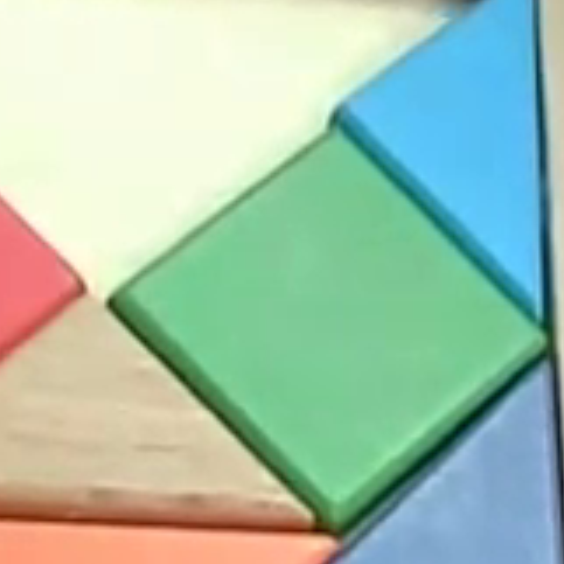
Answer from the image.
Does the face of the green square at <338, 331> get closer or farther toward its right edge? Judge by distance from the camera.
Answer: farther
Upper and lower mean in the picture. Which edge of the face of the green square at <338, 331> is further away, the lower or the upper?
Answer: upper
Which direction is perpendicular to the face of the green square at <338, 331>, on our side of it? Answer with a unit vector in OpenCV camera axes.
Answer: [0.16, -0.53, -0.83]
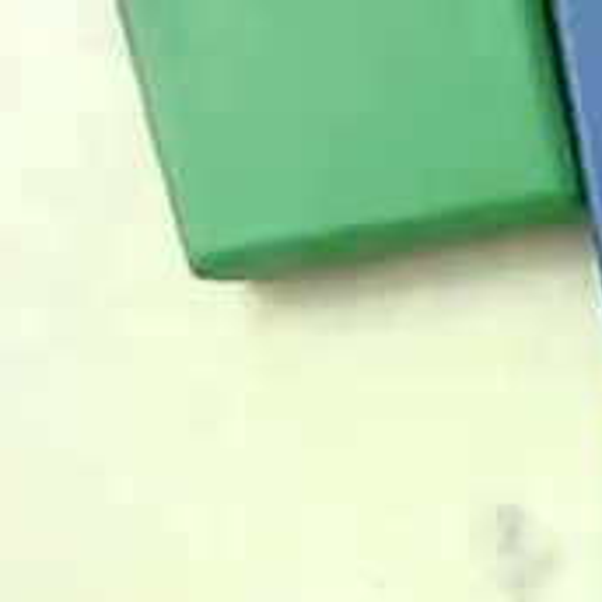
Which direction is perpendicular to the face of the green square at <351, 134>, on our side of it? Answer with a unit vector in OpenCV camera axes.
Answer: [-0.39, 0.03, -0.92]
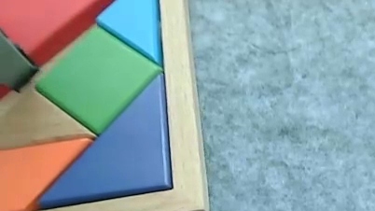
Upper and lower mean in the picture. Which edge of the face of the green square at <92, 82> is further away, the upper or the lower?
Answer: upper
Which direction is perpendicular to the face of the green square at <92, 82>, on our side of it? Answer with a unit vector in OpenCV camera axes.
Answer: [-0.28, -0.50, -0.82]
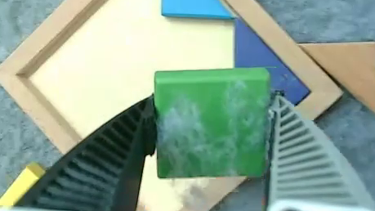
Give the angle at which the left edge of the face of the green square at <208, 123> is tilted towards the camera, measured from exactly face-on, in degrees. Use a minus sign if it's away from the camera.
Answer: 7
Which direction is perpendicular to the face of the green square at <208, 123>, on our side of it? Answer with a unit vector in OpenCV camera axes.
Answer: [0.06, 0.32, -0.95]
